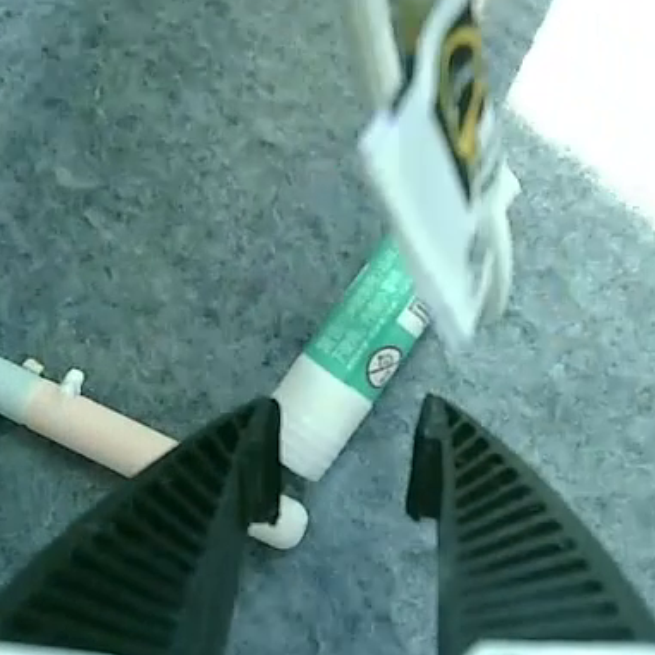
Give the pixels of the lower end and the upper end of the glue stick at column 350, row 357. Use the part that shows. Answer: column 288, row 469 and column 410, row 249
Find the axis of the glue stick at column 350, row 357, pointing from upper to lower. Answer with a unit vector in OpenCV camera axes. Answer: (-0.49, 0.87, -0.02)
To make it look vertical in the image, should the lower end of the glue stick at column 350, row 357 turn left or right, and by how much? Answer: Turn it right by 29°.
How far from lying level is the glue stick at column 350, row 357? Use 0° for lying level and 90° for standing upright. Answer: 1°.
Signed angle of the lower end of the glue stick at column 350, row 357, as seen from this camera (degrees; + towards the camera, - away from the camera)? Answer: 0
